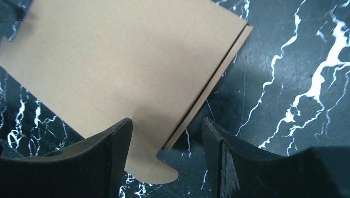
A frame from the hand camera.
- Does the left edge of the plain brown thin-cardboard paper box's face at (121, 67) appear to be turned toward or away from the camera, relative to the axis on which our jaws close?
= Away from the camera
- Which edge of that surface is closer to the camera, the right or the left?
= The right edge
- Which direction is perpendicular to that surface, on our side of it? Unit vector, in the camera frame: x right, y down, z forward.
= [-0.20, 0.07, -0.98]
